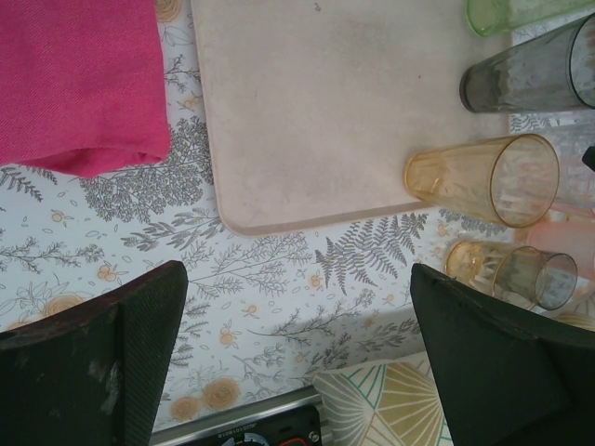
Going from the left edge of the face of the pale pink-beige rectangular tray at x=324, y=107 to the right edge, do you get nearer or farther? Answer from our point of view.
farther

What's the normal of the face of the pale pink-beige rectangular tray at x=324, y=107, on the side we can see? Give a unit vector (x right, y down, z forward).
(0.33, 0.16, -0.93)

